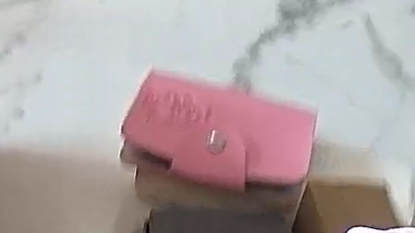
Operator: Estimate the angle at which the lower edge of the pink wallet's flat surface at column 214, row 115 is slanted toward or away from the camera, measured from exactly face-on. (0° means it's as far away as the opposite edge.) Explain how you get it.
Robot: Normal (right, down, forward): x=0.18, y=-0.76, z=-0.62
Result: 51 degrees toward the camera
